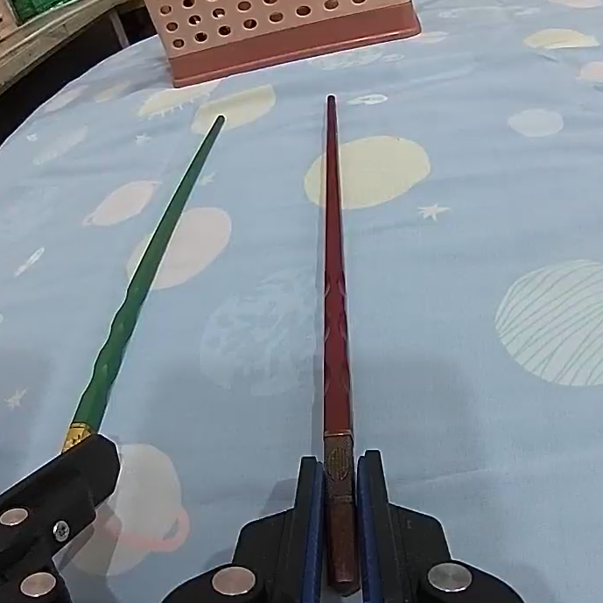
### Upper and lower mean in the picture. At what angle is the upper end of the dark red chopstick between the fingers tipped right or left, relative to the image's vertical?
Left by 2 degrees

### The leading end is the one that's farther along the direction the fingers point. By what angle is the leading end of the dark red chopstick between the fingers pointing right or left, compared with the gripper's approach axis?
Left by 2 degrees

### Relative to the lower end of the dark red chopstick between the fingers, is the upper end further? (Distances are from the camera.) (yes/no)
Yes

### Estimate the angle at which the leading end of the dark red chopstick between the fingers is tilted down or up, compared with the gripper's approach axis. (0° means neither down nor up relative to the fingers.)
Up by 33 degrees

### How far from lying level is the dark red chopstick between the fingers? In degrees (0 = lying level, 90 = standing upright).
1 degree

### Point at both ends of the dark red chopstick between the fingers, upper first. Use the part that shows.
(330, 95) and (343, 594)

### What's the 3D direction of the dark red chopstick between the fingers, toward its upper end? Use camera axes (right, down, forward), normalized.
(0.03, -0.69, 0.72)

